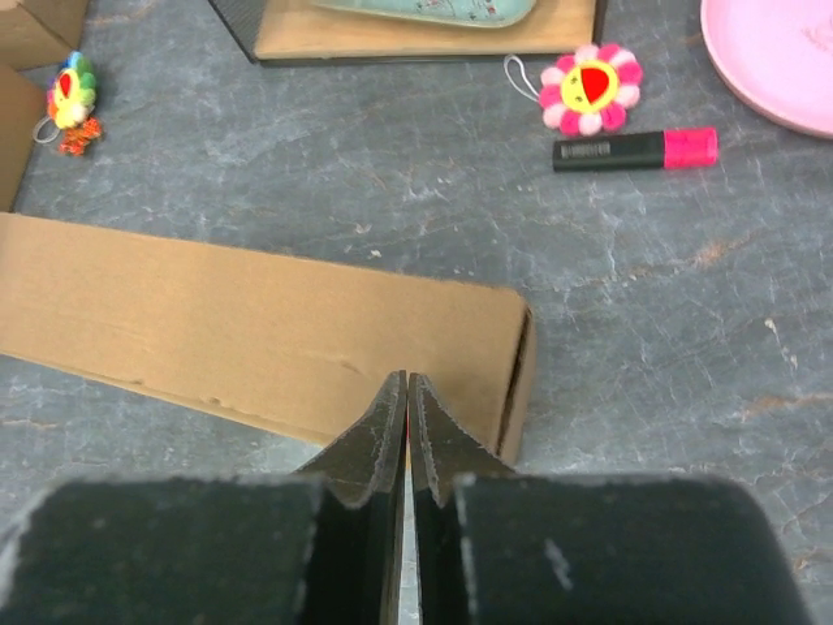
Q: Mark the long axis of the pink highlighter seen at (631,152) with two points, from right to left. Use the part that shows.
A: (718,147) and (553,156)
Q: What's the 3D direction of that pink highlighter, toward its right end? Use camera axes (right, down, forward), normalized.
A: [0.96, 0.02, -0.27]
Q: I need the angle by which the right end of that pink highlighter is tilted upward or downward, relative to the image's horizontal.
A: 3° upward
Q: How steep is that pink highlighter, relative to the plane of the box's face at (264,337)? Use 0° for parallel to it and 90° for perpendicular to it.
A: 2°
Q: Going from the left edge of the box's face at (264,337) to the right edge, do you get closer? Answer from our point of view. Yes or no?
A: yes
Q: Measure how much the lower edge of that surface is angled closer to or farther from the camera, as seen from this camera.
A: 20° closer to the camera
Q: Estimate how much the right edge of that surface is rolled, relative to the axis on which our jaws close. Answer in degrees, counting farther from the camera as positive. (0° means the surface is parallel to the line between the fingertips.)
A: -13
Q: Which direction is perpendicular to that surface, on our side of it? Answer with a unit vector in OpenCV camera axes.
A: [-0.21, -0.34, -0.91]
